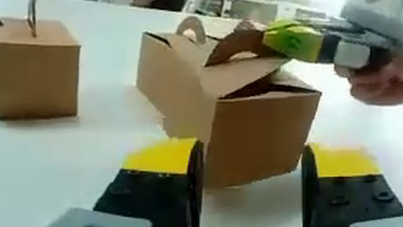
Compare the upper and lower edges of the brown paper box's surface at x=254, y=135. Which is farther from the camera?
the lower edge

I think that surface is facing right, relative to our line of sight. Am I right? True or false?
true

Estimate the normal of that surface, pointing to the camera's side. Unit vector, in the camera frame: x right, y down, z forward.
x=0.39, y=0.48, z=-0.79

